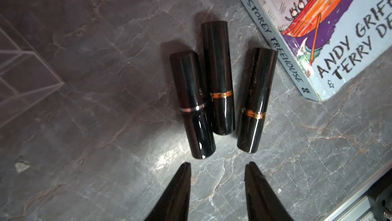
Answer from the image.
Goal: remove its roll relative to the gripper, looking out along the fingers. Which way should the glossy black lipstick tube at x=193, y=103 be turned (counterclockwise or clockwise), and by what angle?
turn it clockwise by 11°
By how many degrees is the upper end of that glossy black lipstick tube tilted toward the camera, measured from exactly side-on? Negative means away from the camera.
19
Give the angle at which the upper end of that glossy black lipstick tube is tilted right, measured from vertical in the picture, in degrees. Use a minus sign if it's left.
-13
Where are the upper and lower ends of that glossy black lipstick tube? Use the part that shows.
x=181, y=51 and x=205, y=158
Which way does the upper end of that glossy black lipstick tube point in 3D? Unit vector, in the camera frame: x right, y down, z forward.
(-0.23, -0.91, -0.34)
